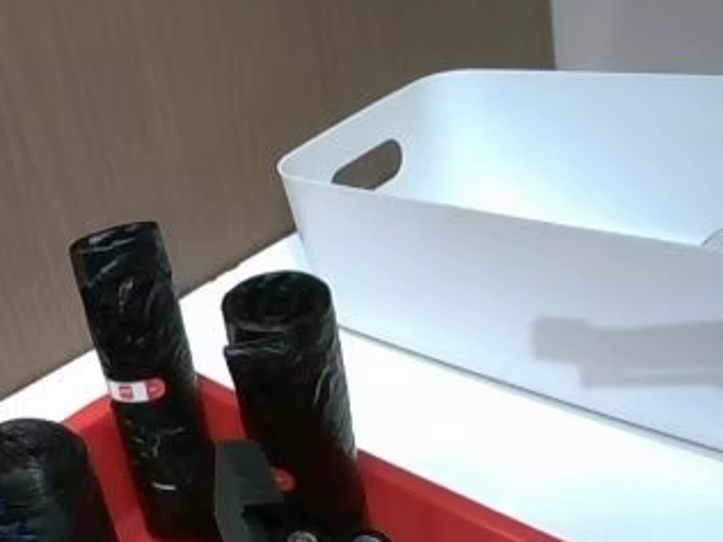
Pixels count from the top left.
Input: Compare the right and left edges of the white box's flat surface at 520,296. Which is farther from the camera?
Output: the left edge
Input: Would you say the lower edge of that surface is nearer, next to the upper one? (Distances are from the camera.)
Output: nope
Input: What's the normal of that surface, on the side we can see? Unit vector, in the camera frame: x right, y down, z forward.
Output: [-0.60, 0.51, -0.61]
